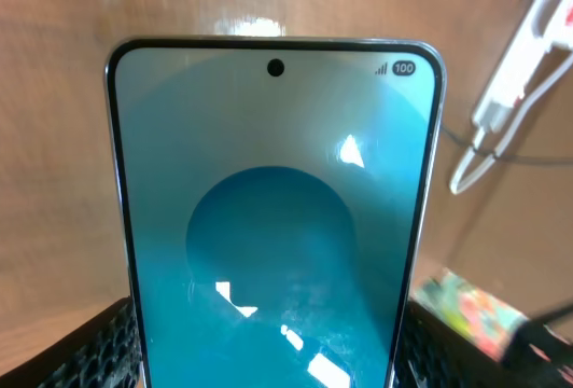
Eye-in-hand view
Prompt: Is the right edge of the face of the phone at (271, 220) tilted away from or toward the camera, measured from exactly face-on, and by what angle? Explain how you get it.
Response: Normal (right, down, forward): [0.07, 0.30, -0.95]
Result: Away from the camera by 2°

